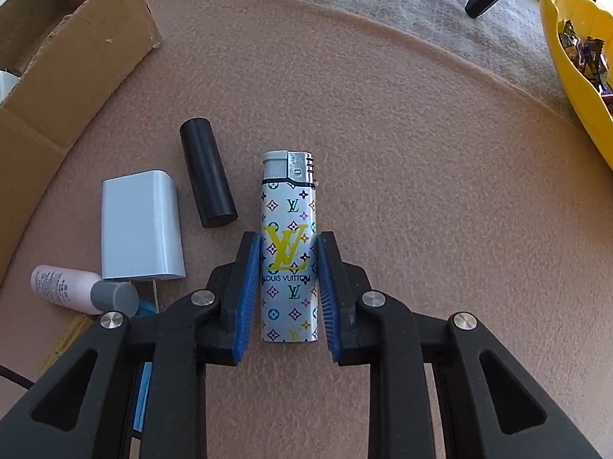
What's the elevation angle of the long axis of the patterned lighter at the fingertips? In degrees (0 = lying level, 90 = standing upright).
7 deg.

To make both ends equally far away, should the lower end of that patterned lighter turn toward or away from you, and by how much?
0 deg.

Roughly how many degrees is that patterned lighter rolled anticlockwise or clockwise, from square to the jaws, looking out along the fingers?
Anticlockwise by 1 deg.

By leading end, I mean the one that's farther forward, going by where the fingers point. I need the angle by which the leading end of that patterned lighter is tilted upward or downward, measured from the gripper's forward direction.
Up by 59 deg.

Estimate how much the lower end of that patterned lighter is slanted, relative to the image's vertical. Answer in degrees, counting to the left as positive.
-1

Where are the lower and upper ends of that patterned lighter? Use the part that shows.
289,342 and 287,150

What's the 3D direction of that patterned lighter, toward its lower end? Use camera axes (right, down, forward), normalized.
x=0.02, y=1.00, z=-0.05

